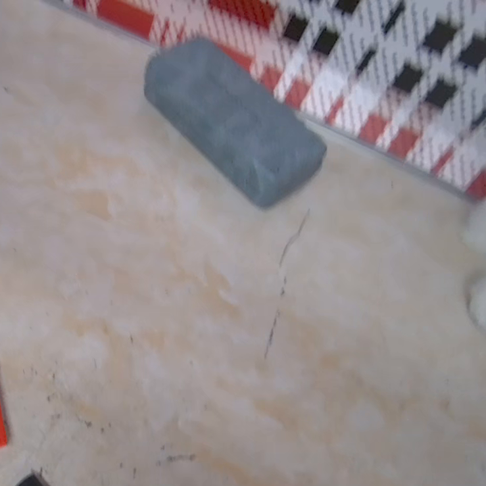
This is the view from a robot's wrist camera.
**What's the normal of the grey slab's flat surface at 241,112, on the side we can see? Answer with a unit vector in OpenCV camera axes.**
x=0.34, y=-0.60, z=-0.73

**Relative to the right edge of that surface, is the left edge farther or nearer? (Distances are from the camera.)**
nearer

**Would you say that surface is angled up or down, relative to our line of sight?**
up

